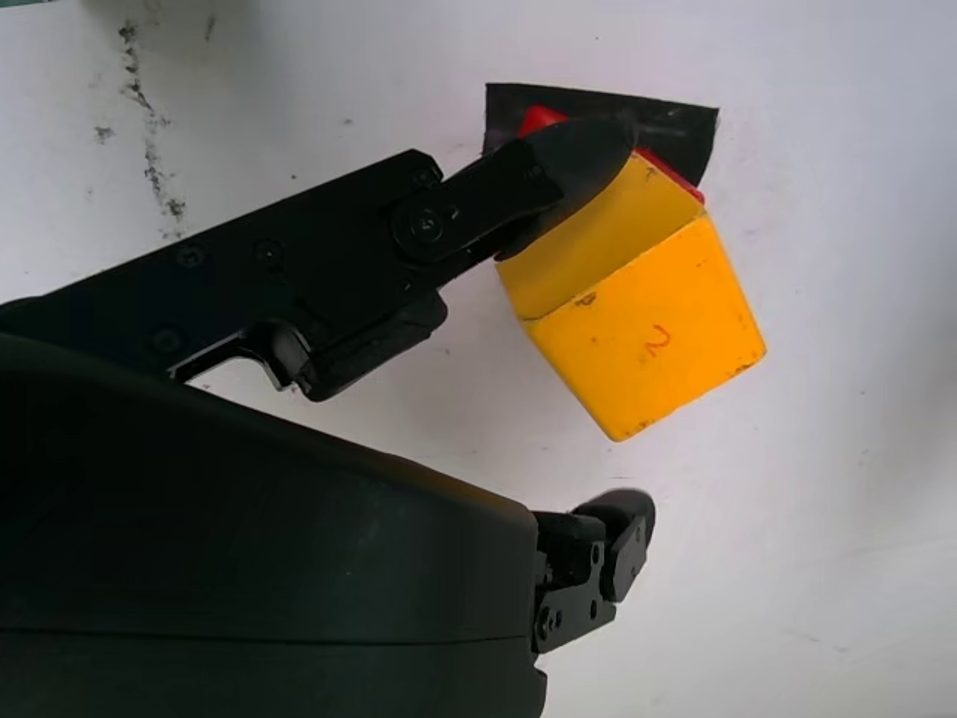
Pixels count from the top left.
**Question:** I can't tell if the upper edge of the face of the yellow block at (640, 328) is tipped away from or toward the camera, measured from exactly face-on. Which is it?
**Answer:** toward the camera

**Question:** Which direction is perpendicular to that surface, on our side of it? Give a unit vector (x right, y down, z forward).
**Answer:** x=0.17, y=0.57, z=-0.81

